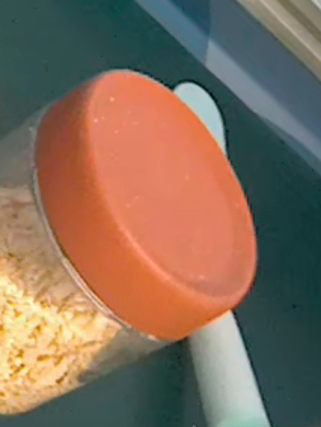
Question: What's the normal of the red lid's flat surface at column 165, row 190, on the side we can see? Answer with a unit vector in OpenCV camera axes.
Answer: (0.75, -0.37, -0.55)

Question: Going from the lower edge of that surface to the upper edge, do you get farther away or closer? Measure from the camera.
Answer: Farther away.

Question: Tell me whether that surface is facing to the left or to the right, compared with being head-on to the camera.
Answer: Right.

